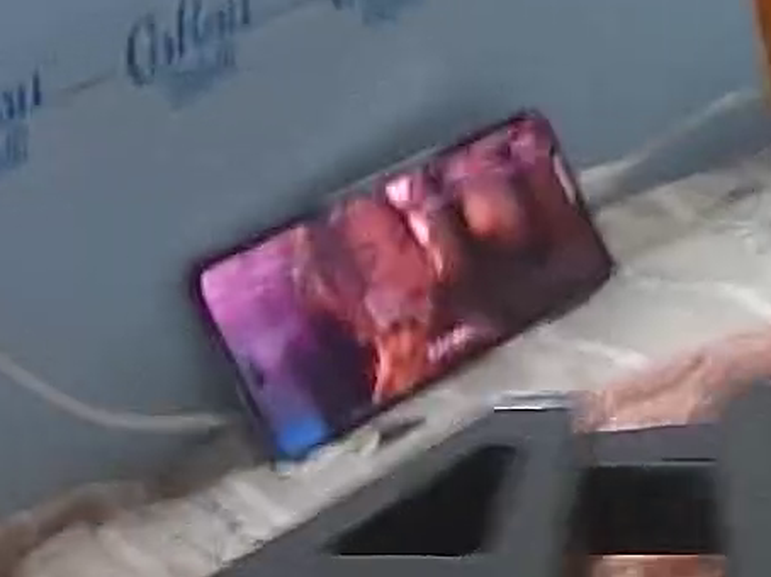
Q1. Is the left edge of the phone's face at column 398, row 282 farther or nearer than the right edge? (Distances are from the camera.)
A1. Nearer

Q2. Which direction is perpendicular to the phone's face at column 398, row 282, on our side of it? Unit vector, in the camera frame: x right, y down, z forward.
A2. x=0.28, y=-0.21, z=-0.94

